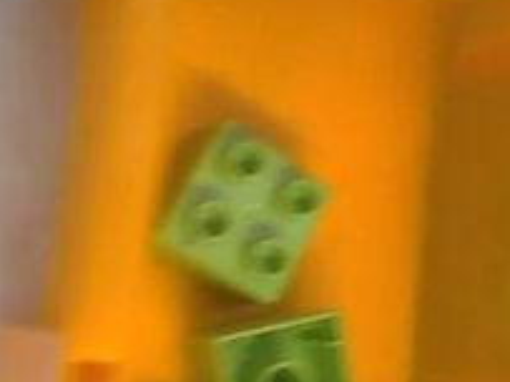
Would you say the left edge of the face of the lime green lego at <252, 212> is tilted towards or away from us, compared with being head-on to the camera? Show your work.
Normal (right, down, forward): (0.42, -0.09, -0.90)
Result: Towards.
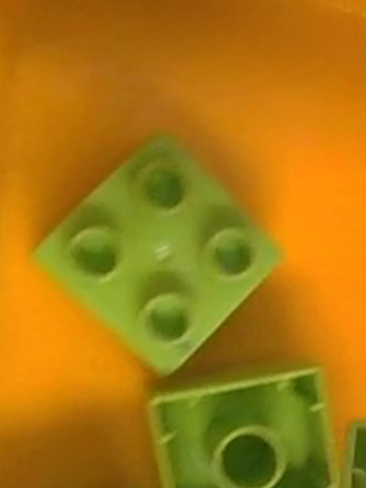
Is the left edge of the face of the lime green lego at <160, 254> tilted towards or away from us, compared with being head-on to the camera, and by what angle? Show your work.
Normal (right, down, forward): (0.19, -0.04, -0.98)
Result: 10° towards.
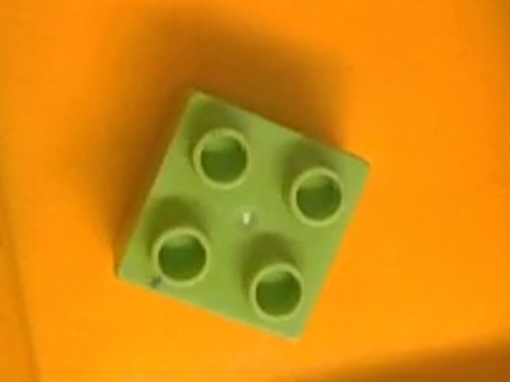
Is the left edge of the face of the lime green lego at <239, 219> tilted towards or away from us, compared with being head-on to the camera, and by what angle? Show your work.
Normal (right, down, forward): (0.12, 0.14, -0.98)
Result: 6° towards.
